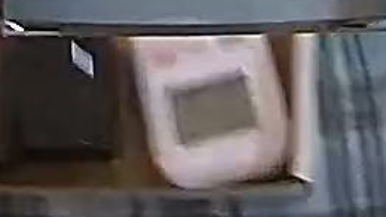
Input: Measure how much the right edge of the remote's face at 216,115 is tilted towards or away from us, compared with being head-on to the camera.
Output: towards by 10°
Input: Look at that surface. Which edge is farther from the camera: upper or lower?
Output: upper
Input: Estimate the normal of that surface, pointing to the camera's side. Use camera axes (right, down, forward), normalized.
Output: [-0.20, -0.20, -0.96]
